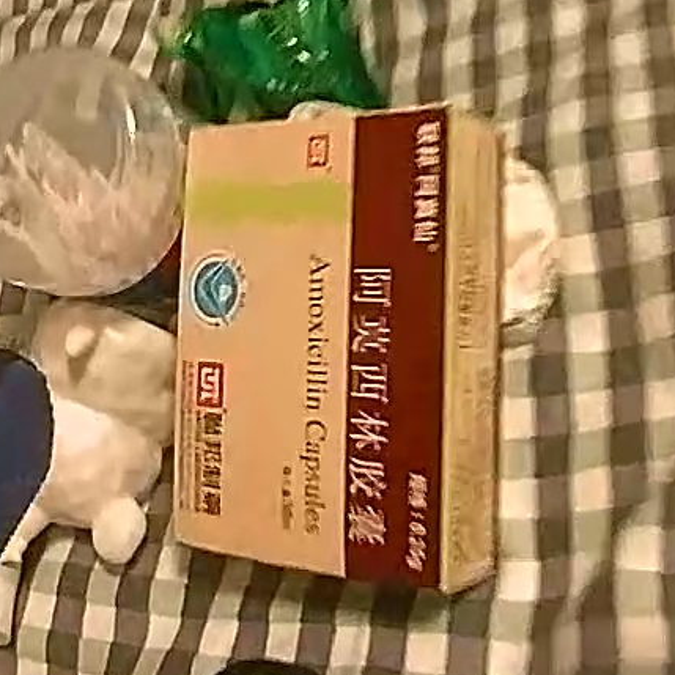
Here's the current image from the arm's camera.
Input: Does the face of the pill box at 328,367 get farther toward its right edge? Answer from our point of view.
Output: No
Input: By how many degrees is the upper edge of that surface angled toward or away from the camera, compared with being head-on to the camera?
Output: 0°
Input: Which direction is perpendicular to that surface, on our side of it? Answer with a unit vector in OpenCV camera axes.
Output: x=-0.52, y=-0.02, z=-0.85
